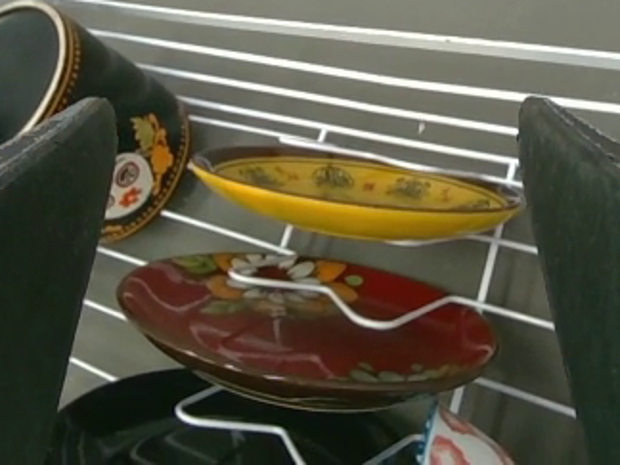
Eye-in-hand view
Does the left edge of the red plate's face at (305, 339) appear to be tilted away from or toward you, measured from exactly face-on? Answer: Toward.
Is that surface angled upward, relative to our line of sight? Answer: Yep.
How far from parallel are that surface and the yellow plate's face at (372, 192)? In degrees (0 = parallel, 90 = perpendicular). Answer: 11°.
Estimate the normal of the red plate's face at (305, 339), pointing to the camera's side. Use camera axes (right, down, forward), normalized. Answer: [0.15, -0.96, -0.24]
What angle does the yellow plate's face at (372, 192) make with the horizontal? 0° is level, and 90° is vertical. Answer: 53°.
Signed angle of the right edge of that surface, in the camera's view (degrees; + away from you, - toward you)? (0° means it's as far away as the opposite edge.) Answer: 4
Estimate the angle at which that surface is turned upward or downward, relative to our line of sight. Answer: 72° up.
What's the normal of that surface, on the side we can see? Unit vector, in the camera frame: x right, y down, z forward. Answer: [0.00, -0.93, -0.36]
